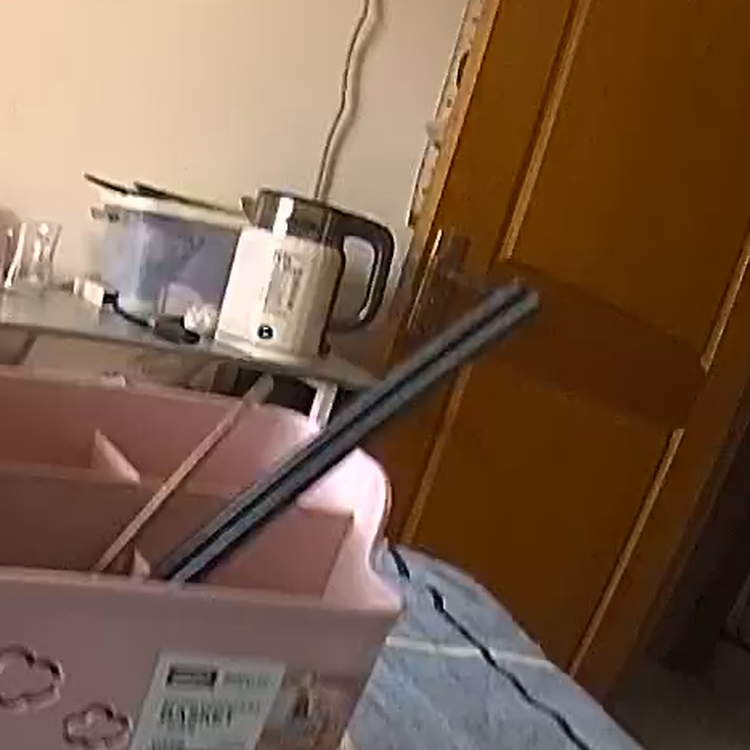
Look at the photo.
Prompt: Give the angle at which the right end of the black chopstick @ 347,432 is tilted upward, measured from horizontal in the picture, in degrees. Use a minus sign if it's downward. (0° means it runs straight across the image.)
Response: 39

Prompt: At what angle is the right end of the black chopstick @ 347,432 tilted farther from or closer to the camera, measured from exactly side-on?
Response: 3 degrees closer

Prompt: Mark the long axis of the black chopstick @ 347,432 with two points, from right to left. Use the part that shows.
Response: 533,289 and 165,584

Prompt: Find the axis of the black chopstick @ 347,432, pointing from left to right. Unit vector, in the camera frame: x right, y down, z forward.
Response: x=0.76, y=-0.65, z=0.01

